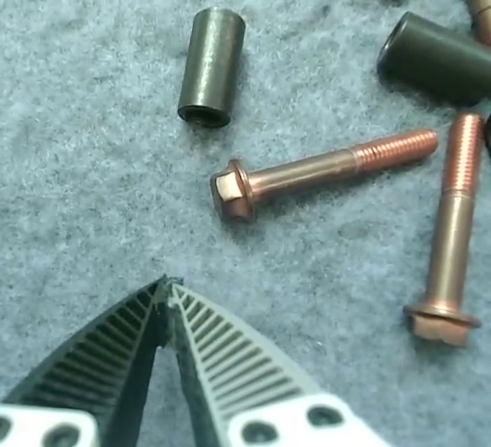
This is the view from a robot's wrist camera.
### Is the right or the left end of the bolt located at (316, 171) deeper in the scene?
Right.

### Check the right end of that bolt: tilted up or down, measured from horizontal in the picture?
Up.

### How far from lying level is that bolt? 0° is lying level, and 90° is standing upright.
8 degrees.

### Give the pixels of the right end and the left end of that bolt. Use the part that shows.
(437, 139) and (213, 198)

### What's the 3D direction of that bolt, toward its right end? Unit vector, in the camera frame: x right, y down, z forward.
x=0.93, y=-0.26, z=0.24

